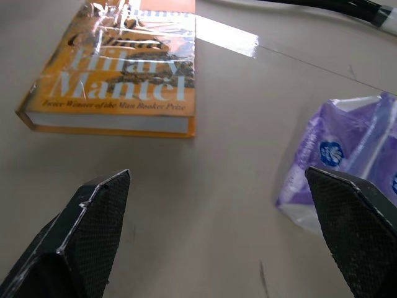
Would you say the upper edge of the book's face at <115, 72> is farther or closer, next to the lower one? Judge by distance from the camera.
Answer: farther
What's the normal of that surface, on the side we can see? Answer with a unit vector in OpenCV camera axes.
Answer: (0.06, -0.55, -0.83)
